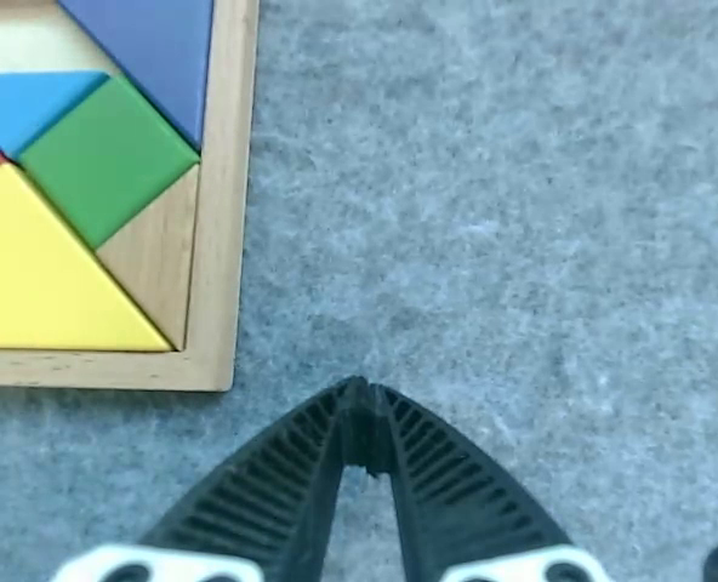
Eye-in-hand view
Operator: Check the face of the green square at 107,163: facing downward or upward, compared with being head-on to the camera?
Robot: upward
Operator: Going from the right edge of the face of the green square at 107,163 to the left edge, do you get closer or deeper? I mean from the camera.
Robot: deeper
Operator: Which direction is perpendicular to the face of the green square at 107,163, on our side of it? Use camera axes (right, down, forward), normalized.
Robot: [-0.11, -0.15, -0.98]
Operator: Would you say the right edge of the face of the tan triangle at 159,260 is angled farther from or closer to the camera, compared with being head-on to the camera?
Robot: closer to the camera
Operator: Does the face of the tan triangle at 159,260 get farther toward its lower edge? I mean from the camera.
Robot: no
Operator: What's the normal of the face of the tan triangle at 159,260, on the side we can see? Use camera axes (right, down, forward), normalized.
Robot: [-0.09, -0.14, -0.99]
